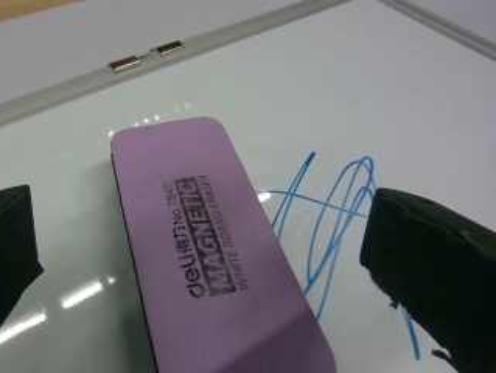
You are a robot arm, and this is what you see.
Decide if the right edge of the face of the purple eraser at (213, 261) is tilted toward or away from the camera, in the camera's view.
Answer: Away from the camera.
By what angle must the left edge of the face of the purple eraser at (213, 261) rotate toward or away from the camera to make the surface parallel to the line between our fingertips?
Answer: Turn it away from the camera by 1°.
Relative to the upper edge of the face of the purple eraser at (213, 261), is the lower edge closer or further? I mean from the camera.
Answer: Closer.
